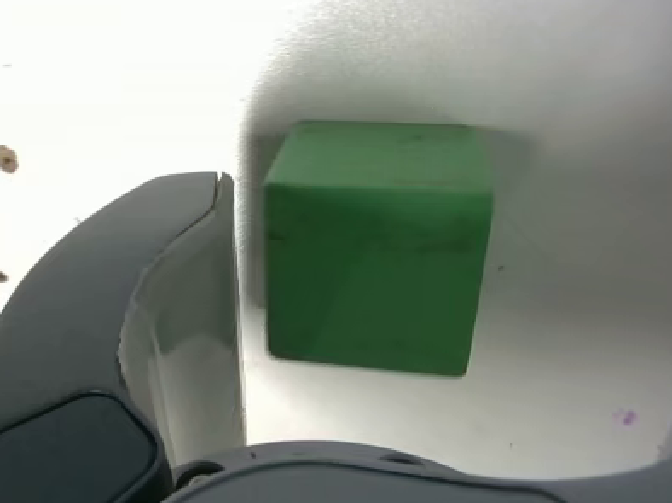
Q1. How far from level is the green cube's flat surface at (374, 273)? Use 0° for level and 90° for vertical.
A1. 6°

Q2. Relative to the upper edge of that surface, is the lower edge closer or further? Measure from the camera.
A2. further

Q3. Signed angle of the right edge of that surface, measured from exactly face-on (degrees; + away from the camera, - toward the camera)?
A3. -1

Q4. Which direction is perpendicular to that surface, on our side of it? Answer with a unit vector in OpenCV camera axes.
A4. [-0.07, 0.38, -0.92]

